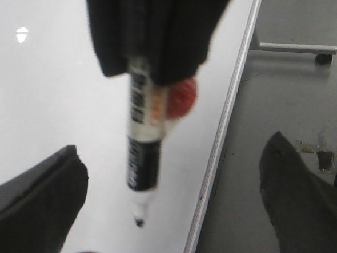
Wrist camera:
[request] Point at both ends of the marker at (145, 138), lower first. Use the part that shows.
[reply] (141, 226) and (148, 57)
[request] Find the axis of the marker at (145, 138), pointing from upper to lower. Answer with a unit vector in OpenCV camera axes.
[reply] [-0.08, 0.79, 0.61]
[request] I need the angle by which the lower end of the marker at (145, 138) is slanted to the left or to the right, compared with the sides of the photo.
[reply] To the left by 2 degrees
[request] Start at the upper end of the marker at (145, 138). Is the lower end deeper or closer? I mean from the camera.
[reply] Deeper
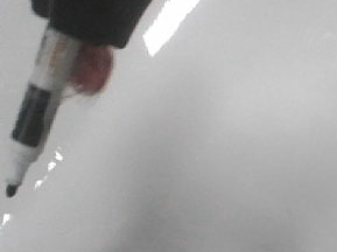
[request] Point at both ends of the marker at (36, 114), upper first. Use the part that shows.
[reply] (63, 32) and (9, 196)
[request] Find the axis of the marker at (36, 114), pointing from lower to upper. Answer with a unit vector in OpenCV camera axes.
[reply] [0.37, -0.85, -0.37]
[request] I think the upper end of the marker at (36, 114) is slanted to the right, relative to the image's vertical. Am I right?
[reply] Yep
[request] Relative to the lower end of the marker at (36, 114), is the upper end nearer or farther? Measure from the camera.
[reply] Nearer
